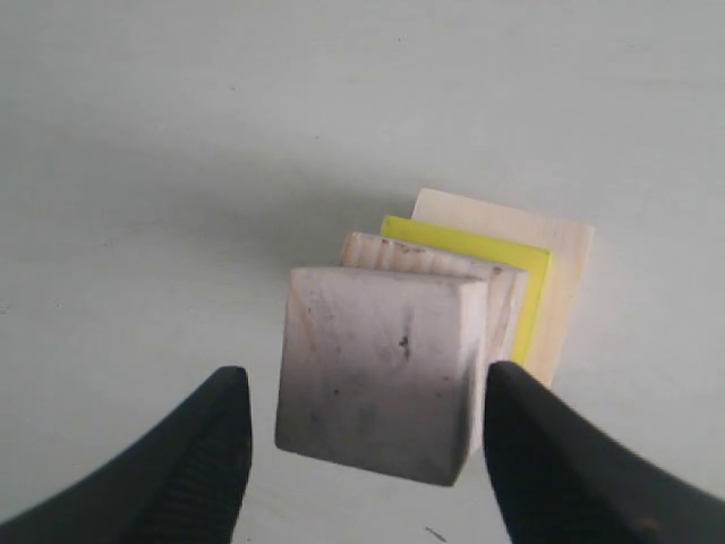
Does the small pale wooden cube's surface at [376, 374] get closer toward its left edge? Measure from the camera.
no

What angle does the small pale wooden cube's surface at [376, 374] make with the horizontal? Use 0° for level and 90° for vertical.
2°

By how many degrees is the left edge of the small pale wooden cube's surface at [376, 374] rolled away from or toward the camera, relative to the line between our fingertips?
20° away from the camera

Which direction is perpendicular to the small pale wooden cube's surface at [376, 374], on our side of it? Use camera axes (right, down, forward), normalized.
(-0.31, -0.02, -0.95)

